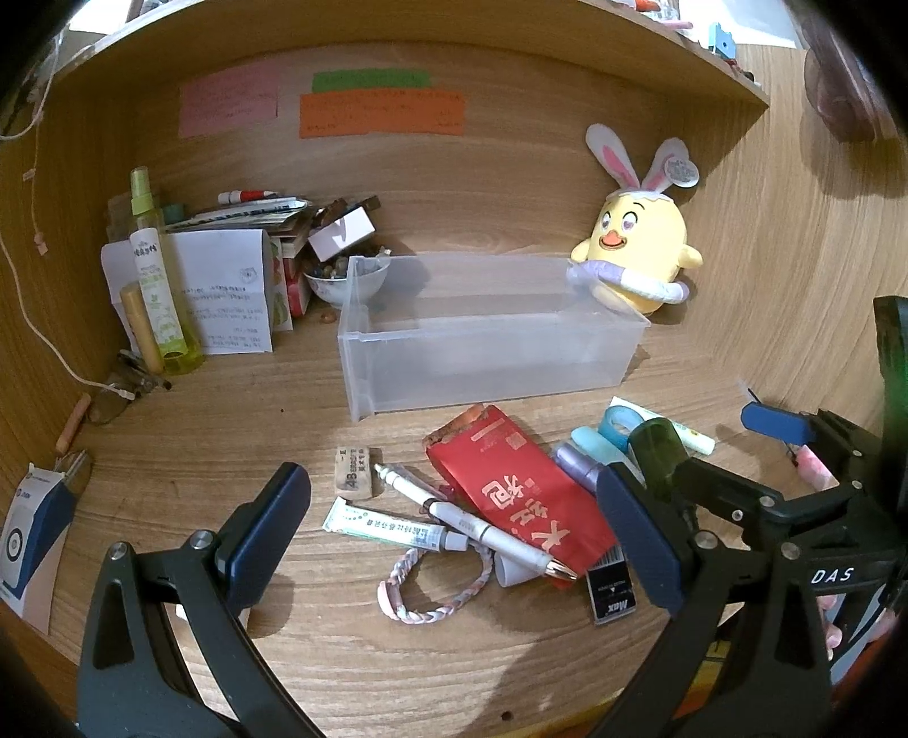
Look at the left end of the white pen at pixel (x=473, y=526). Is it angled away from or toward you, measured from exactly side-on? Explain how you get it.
Ends: left (x=373, y=465); right (x=576, y=579)
Axis, right to left (right, down, forward): (-0.76, -0.24, 0.60)
Result: Away from me.
